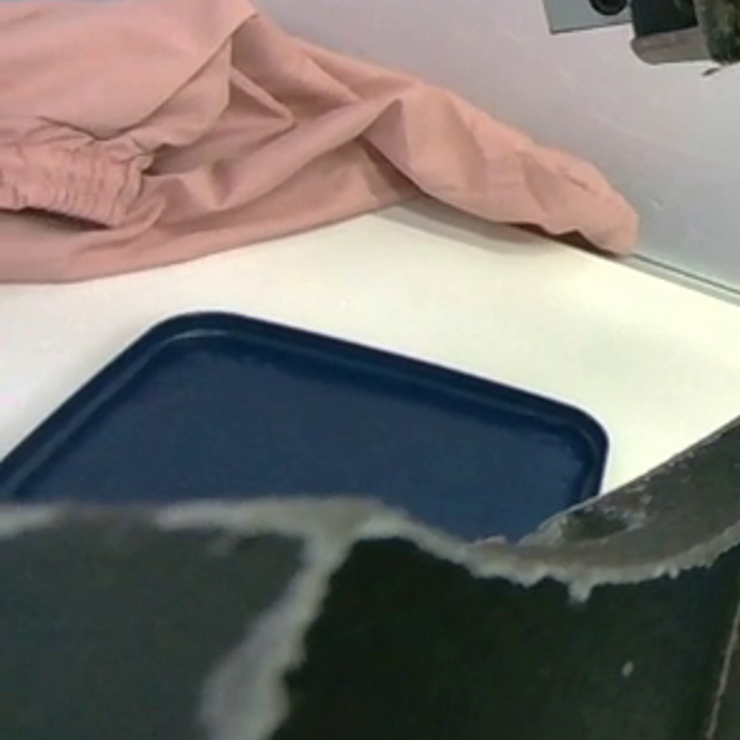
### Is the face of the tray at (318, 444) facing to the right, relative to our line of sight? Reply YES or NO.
YES

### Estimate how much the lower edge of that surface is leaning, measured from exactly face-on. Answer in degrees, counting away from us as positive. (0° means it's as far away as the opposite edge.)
-46

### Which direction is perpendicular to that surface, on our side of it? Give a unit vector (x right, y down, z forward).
[0.15, -0.74, -0.65]

